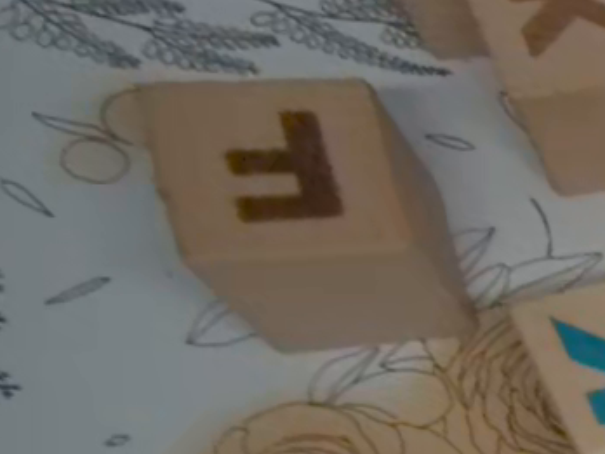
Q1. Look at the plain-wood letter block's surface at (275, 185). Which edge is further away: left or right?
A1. Left

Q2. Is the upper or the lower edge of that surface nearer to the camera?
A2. Lower

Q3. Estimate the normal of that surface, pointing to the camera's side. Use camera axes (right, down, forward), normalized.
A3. [-0.31, -0.47, -0.83]

